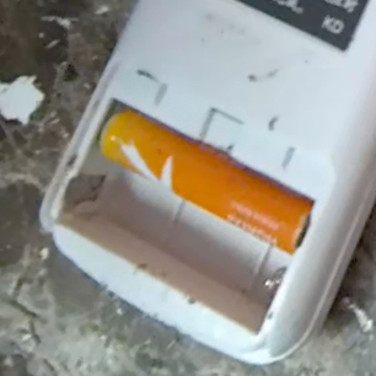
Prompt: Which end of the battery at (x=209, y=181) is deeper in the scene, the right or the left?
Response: left

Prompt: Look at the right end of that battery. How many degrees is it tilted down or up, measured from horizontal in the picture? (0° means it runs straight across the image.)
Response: down by 28 degrees

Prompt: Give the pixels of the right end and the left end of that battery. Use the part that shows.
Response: (x=305, y=233) and (x=104, y=124)

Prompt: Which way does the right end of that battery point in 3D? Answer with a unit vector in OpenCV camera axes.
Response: x=0.73, y=0.46, z=-0.51

